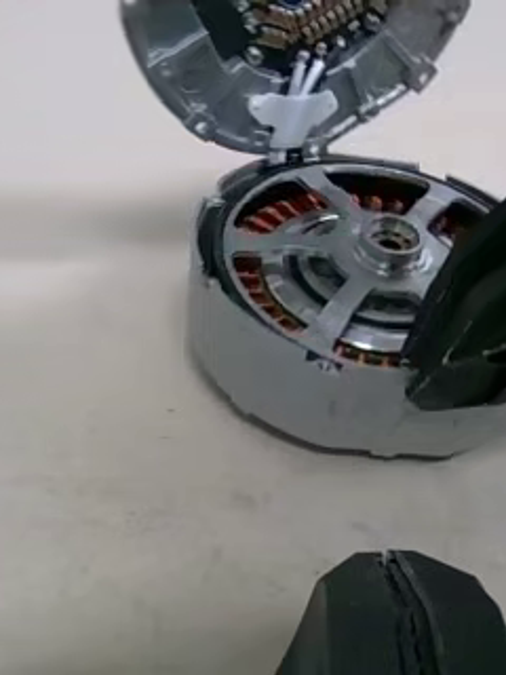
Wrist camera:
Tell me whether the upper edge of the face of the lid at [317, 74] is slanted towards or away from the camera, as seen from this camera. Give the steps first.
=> Normal (right, down, forward): x=0.12, y=0.68, z=-0.72
Result: Towards.
